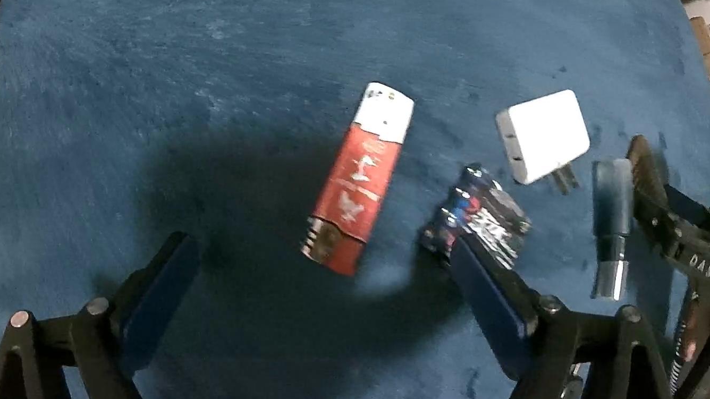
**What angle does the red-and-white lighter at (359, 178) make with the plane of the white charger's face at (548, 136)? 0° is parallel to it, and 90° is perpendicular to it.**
8 deg

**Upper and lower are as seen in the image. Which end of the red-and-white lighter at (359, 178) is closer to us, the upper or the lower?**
The lower end

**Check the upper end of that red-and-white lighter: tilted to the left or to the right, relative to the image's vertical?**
To the right

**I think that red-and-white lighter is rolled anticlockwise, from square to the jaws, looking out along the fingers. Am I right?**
No

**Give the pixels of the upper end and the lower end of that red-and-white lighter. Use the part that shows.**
(392, 87) and (323, 268)

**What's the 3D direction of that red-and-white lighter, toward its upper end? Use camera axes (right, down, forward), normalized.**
(0.35, -0.92, 0.19)

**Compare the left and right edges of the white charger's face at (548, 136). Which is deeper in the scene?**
The right edge

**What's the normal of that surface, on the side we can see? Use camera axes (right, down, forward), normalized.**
(0.25, 0.03, -0.97)

